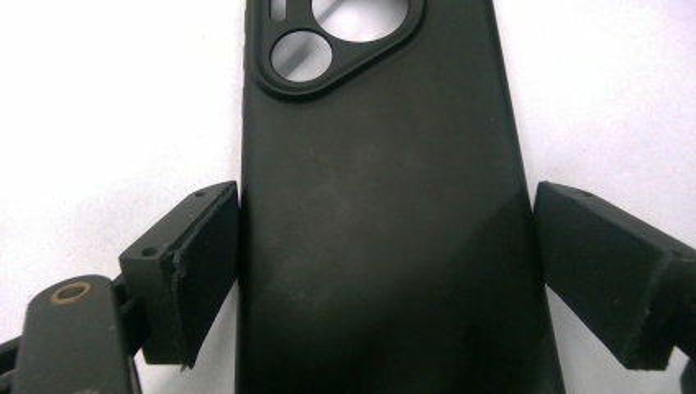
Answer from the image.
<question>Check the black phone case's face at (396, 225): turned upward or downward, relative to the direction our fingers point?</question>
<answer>upward</answer>
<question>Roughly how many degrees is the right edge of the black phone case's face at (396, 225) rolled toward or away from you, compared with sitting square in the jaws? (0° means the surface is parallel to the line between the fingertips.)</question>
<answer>3 degrees toward me</answer>
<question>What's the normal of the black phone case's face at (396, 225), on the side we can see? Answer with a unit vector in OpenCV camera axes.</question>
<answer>(-0.05, -0.19, -0.98)</answer>
